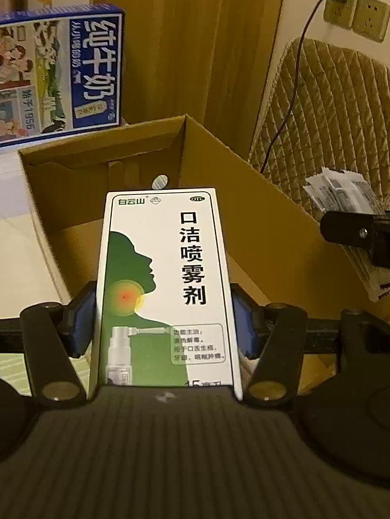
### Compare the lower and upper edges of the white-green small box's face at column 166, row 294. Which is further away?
The upper edge.

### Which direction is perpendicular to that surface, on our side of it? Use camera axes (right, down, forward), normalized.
(0.03, -0.56, -0.83)

